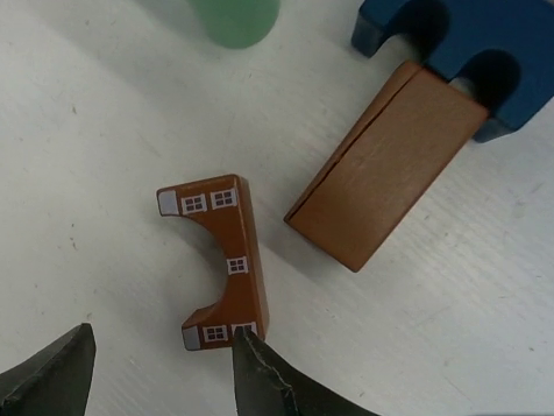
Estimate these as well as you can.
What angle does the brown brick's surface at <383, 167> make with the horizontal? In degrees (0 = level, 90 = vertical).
1 deg
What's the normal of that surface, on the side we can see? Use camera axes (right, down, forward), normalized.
[-0.07, 0.01, -1.00]
